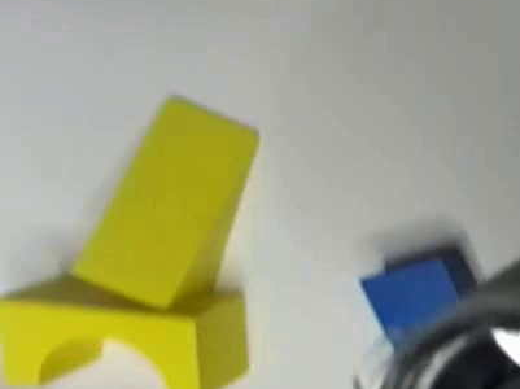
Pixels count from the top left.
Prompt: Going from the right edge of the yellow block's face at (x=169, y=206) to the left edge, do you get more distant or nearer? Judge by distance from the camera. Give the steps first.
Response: Normal (right, down, forward): (-0.33, -0.14, -0.93)
Result: More distant.

